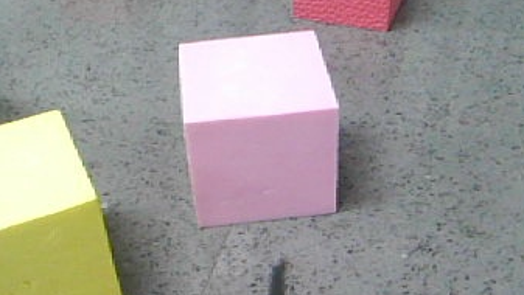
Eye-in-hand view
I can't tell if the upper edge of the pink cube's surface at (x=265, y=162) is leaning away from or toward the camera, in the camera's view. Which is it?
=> Toward the camera.
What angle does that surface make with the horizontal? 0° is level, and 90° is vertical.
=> 89°.
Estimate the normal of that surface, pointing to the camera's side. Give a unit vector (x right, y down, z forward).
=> [0.12, 0.64, -0.76]
